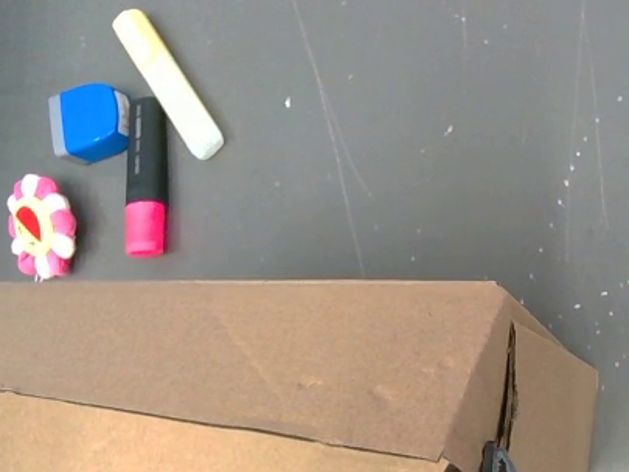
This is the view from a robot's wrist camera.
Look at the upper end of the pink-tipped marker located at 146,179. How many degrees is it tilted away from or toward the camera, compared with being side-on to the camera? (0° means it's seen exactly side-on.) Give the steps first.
Ends: upper 147,95; lower 145,257
Axis, lower to upper (right, down, forward): (0.02, -0.95, 0.30)
Result: Away by 21°
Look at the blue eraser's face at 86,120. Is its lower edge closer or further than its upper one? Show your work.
Normal (right, down, forward): (-0.47, -0.22, -0.85)
Result: Closer
